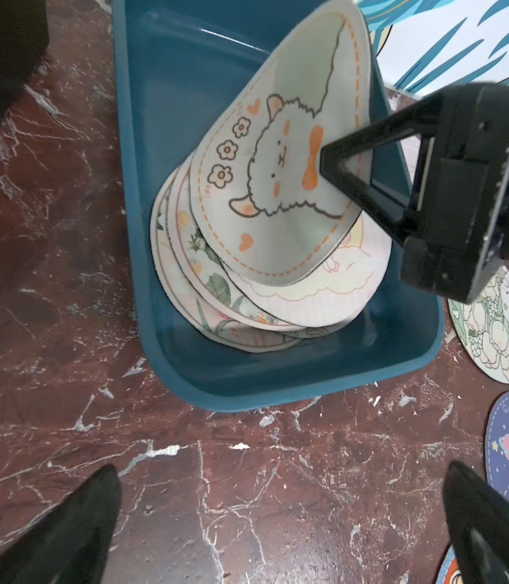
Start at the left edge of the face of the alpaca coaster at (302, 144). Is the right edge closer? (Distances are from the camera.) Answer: yes
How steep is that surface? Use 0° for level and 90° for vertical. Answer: 81°
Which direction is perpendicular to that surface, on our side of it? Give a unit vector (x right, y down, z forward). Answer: [-0.82, 0.07, -0.56]
